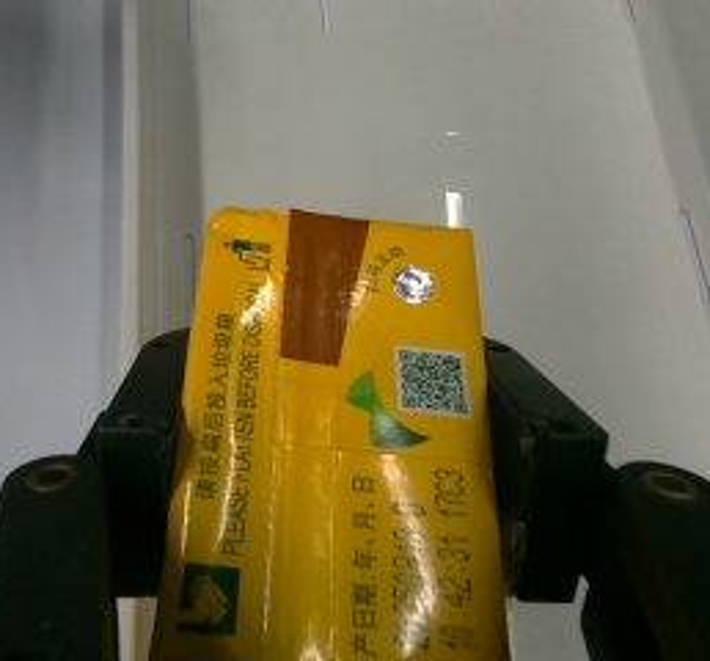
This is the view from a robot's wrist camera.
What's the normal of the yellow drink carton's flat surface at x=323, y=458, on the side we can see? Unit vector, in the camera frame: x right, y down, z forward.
(0.15, -0.35, -0.92)

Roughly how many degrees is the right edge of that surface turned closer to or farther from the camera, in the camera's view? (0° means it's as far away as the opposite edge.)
farther from the camera by 6°

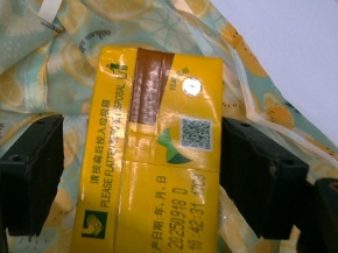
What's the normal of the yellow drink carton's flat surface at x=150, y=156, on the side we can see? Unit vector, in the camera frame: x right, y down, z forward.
(0.25, -0.19, -0.95)

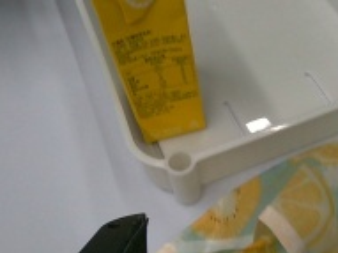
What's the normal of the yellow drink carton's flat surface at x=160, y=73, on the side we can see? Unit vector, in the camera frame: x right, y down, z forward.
(0.20, 0.68, -0.70)

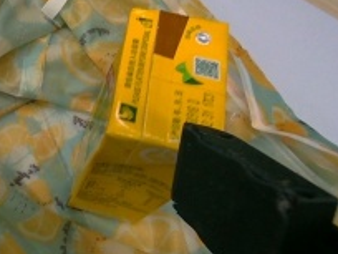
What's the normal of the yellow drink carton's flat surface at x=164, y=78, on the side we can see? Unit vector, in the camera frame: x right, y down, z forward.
(0.34, -0.43, -0.83)

